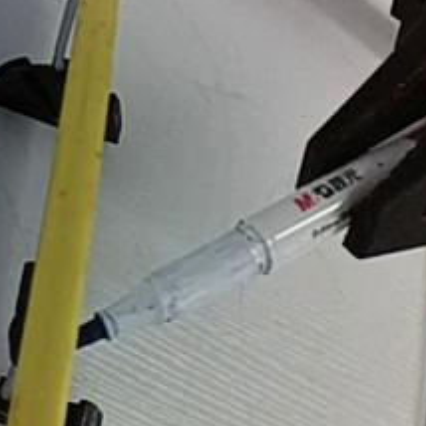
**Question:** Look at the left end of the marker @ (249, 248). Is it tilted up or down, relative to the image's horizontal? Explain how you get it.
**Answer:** Ends: left (79, 345); right (414, 143)
Result: Down.

